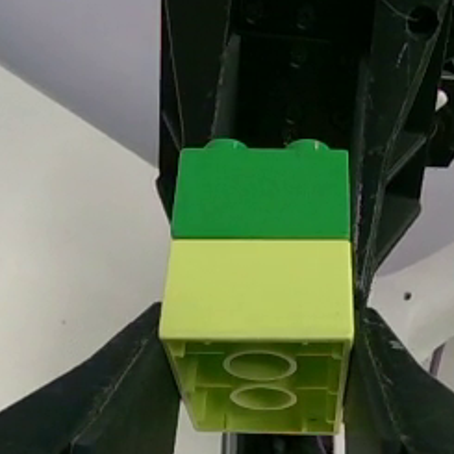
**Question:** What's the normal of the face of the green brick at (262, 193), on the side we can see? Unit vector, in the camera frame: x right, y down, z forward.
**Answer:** [-0.13, -0.55, -0.82]

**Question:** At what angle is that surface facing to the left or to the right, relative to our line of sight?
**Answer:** 6° to the left.

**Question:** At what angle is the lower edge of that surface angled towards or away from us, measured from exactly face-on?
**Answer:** 36° towards us.

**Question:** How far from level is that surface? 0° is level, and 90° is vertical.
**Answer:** 49°.

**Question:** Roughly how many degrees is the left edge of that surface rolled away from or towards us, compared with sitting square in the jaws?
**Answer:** 4° away from us.

